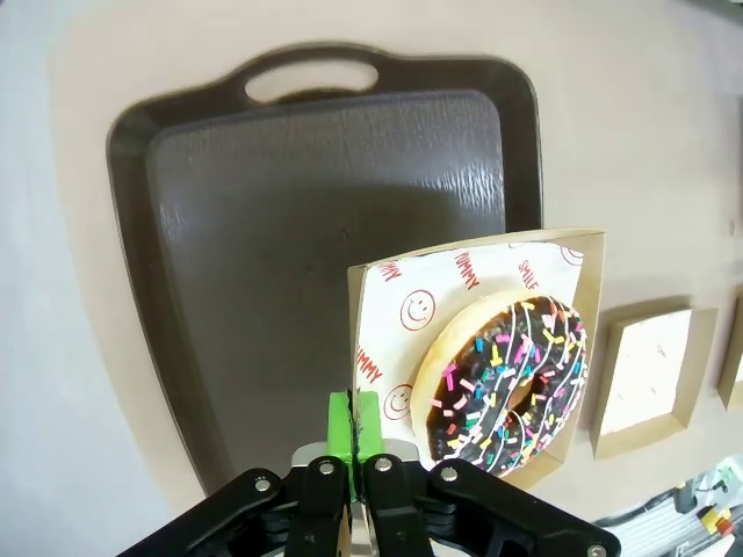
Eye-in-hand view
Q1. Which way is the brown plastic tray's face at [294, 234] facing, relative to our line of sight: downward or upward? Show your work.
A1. Normal (right, down, forward): [0.06, 0.28, -0.96]
Result: Downward.

